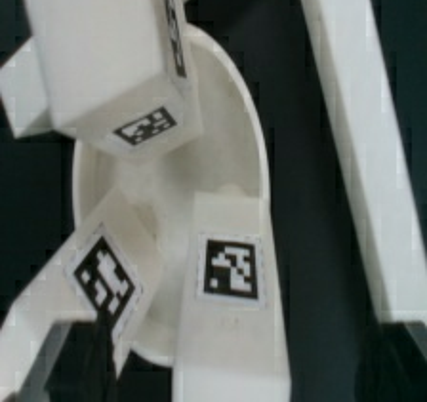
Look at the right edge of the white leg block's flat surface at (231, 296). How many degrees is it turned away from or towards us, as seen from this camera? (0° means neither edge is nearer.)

6° away

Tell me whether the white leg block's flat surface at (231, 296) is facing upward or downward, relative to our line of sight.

up

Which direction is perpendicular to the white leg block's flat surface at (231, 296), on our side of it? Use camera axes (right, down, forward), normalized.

[0.03, -0.87, -0.49]

